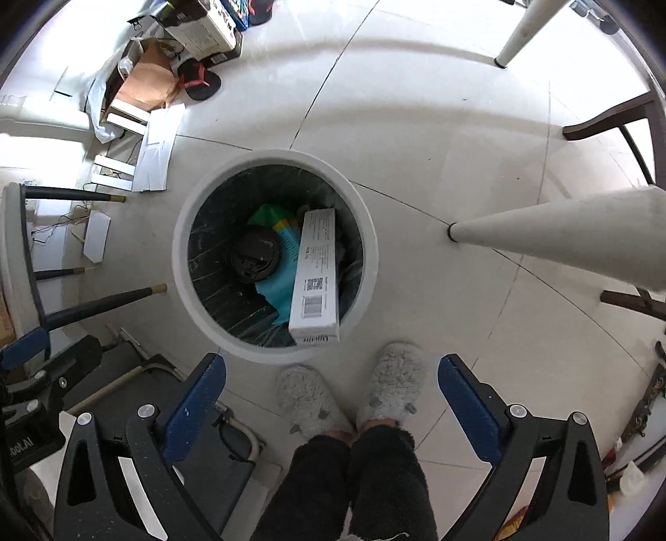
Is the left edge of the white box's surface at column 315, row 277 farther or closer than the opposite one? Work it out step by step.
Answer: Normal (right, down, forward): (-0.18, -0.63, -0.76)
Result: Farther
